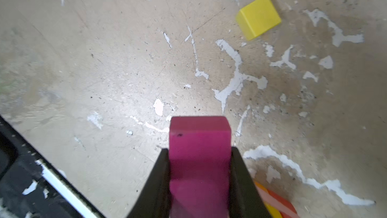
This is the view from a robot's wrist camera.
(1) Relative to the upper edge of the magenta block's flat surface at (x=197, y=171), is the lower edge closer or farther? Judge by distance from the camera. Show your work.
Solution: Normal (right, down, forward): [-0.01, 0.28, -0.96]
Result: Farther
